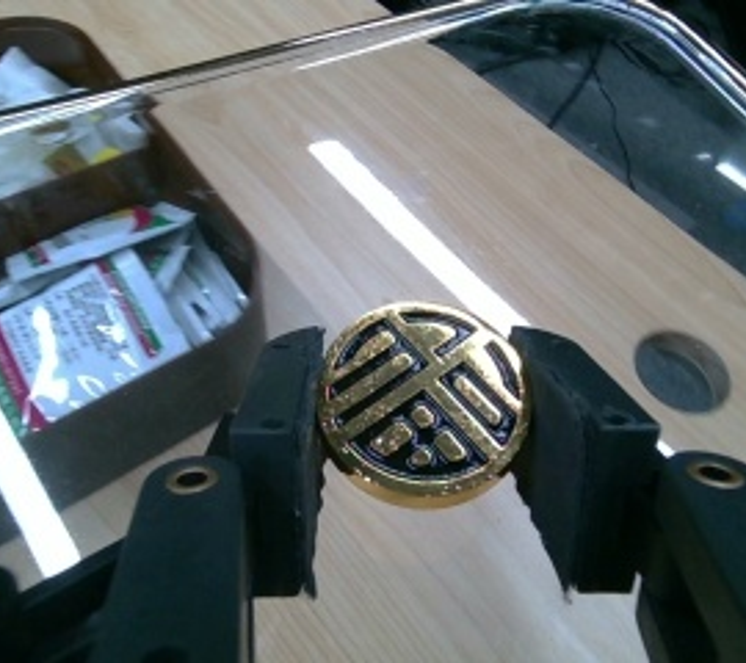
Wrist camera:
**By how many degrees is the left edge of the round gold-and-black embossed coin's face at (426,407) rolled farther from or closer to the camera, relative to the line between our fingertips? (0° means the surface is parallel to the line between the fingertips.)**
Farther by 8°.

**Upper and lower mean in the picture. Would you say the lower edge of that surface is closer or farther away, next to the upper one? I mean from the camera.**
Closer.

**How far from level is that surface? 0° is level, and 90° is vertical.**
12°.

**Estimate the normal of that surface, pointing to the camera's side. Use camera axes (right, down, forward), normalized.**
[-0.11, -0.47, -0.87]

